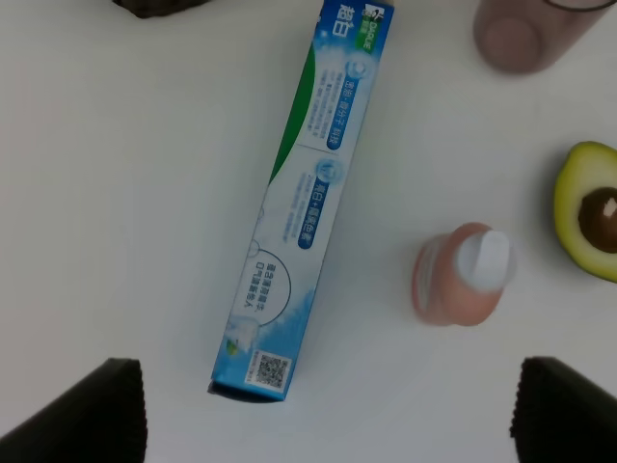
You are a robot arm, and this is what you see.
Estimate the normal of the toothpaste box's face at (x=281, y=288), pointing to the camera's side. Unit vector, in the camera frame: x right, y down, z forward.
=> [0.05, -0.15, -0.99]
